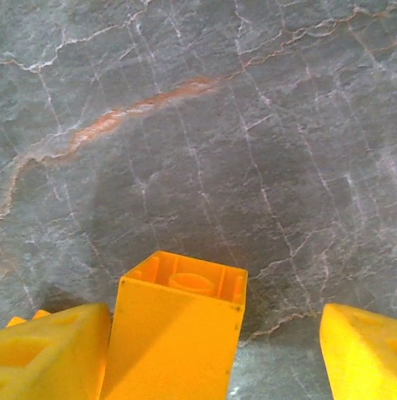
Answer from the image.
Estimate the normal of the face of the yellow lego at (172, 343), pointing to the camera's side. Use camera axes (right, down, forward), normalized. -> [-0.15, 0.06, -0.99]
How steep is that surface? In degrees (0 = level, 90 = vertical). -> 2°.
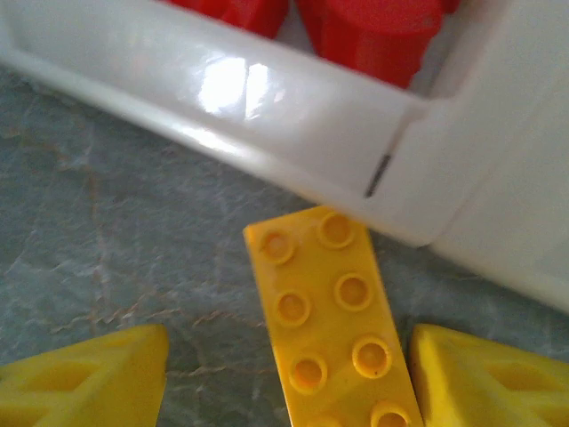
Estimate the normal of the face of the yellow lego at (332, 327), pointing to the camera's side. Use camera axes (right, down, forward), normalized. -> [-0.11, -0.15, -0.98]
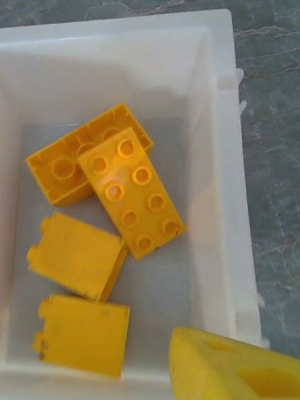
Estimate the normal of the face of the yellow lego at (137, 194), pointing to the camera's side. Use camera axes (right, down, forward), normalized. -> [0.34, 0.04, -0.94]
